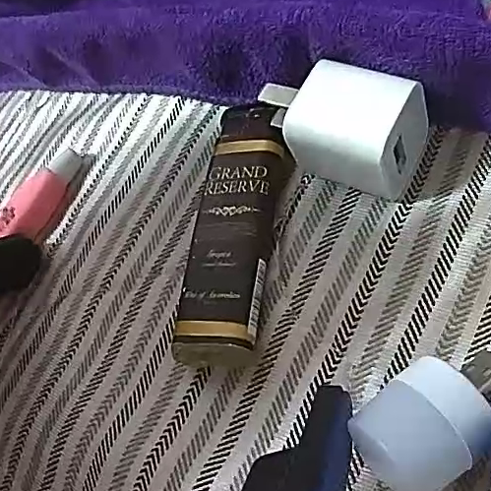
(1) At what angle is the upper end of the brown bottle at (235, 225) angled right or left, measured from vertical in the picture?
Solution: right by 12 degrees
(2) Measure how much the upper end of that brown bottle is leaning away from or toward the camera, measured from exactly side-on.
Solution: away from the camera by 29 degrees
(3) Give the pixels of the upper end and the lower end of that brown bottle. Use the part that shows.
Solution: (270, 84) and (208, 368)
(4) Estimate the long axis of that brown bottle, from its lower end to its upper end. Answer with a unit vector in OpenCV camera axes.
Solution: (0.18, -0.88, 0.44)
